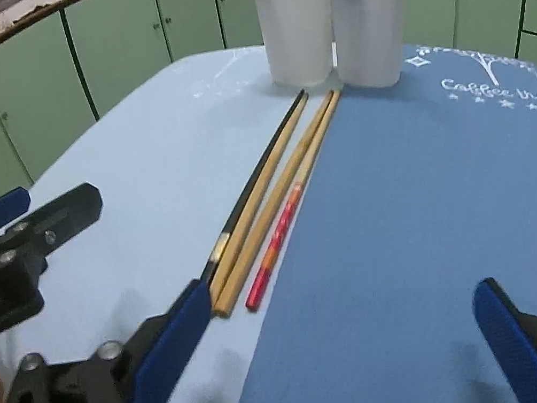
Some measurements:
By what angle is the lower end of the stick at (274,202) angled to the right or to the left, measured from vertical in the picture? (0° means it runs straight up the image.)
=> left by 27 deg
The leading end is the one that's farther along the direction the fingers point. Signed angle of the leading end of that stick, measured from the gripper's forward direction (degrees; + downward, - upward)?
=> -27
